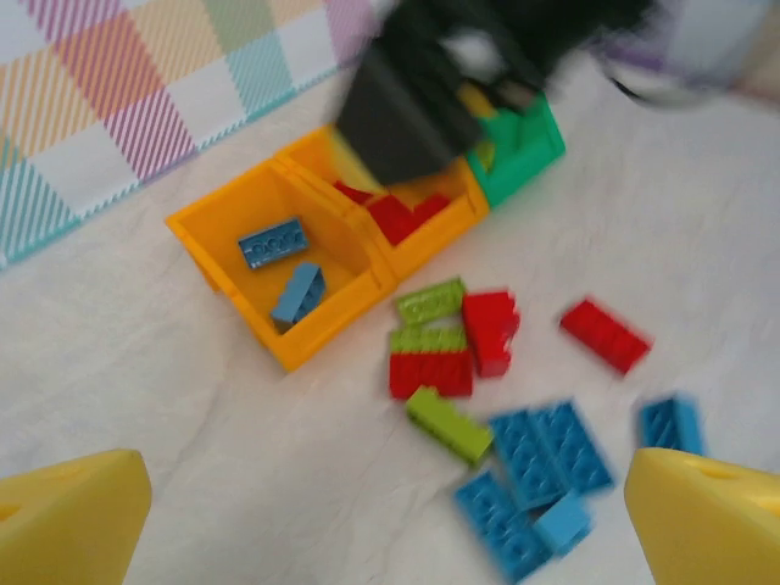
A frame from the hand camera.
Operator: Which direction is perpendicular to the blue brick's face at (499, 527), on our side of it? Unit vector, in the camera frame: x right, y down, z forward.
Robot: x=-0.14, y=-0.60, z=-0.79
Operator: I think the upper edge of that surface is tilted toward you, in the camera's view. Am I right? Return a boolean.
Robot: False
